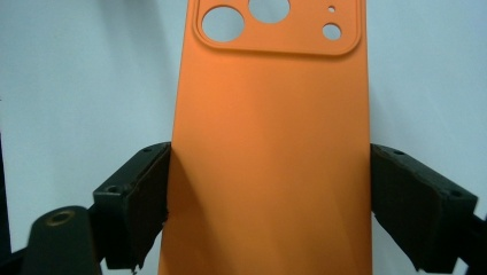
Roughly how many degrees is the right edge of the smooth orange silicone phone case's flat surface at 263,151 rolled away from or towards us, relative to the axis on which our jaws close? 2° towards
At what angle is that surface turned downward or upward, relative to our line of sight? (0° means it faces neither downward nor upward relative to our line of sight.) 6° up
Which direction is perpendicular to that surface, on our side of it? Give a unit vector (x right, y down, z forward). (-0.02, -0.16, -0.99)
